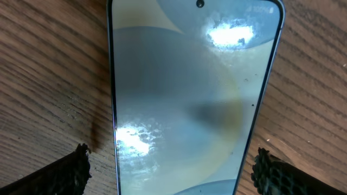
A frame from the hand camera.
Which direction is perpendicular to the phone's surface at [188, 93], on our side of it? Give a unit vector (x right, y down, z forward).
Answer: x=0.06, y=0.35, z=-0.93
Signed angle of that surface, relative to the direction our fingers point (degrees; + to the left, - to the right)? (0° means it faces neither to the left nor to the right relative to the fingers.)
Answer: -4
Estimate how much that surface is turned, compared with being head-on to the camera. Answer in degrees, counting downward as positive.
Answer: 20
